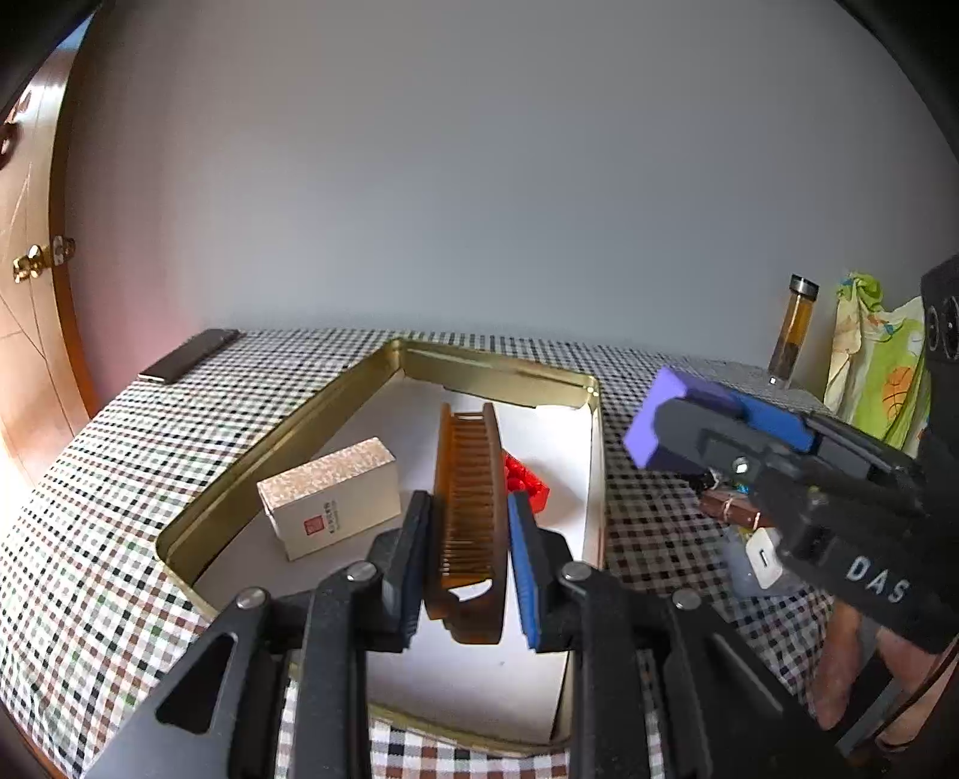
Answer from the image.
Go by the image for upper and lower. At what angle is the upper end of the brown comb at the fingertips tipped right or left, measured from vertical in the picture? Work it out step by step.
Ends: upper (465,403); lower (471,644)
Result: Left by 1 degree.
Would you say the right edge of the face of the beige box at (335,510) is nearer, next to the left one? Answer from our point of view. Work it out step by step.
Normal (right, down, forward): [0.69, 0.34, -0.64]
Result: No.
